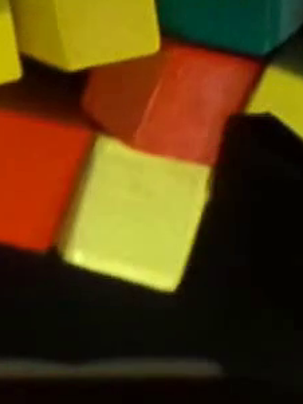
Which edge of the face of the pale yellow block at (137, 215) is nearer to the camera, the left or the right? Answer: left
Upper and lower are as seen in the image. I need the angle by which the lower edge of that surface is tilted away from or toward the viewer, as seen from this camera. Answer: 11° away
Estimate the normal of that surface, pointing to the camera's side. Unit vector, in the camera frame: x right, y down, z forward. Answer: [0.16, 0.17, -0.97]
